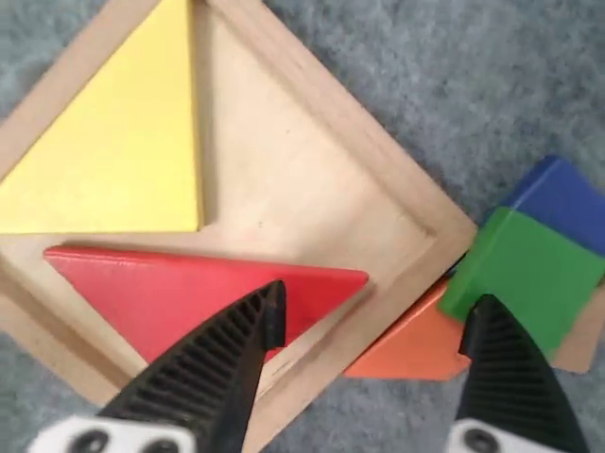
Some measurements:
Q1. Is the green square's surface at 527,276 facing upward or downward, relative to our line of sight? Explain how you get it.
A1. Normal (right, down, forward): [0.03, 0.15, -0.99]
Result: Down

